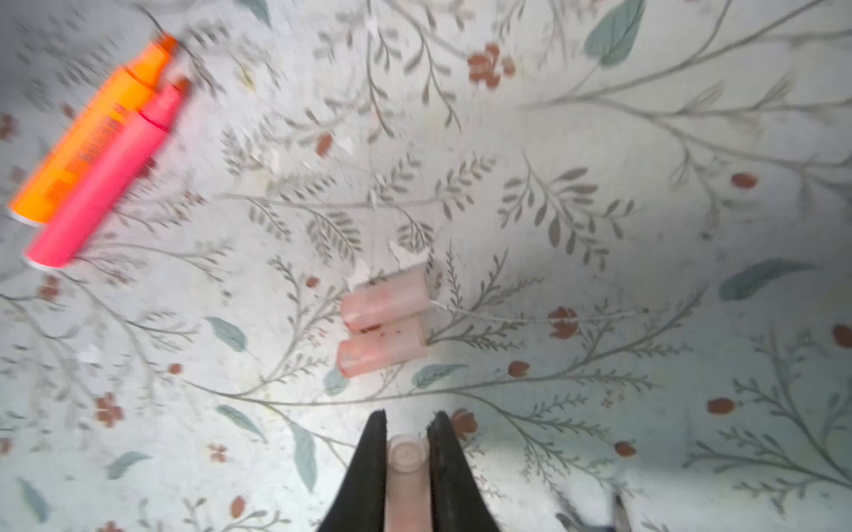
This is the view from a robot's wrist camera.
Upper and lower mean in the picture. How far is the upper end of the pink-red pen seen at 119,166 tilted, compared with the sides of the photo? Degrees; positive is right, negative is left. 38
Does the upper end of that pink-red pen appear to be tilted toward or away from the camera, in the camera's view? Toward
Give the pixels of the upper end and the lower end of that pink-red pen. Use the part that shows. 187,79 and 39,267
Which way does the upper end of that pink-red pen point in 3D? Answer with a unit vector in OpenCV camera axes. (0.71, -0.70, -0.07)
